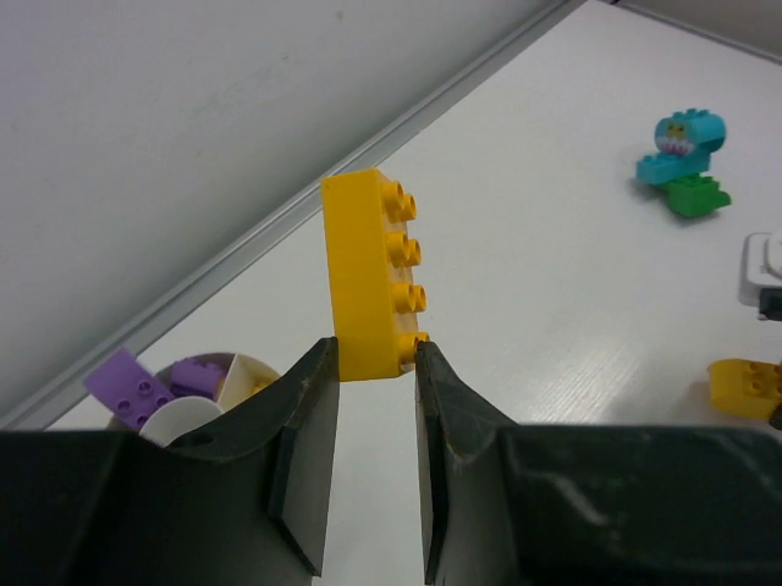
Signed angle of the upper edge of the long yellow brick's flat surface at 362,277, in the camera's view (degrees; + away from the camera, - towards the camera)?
4
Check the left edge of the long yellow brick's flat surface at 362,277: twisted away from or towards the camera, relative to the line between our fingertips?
away
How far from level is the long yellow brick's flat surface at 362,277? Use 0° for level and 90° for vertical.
29 degrees
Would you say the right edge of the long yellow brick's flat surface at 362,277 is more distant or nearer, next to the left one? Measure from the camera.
nearer
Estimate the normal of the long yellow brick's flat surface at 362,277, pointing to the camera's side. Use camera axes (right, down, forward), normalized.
(-0.19, -0.04, -0.98)
